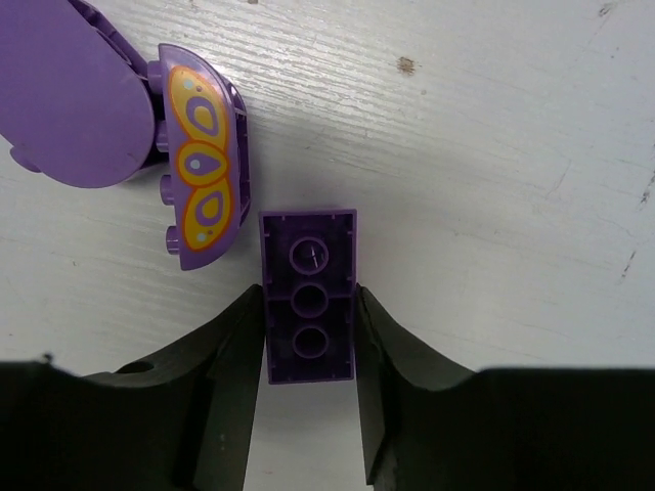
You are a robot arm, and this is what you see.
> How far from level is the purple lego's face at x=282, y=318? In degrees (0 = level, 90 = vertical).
5°
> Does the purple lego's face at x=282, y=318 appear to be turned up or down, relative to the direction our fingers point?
up
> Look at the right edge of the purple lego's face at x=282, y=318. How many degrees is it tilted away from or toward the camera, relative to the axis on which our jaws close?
6° away from the camera
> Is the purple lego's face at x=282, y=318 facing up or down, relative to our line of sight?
down
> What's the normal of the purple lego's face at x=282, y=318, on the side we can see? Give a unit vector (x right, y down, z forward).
[0.10, 0.18, -0.98]
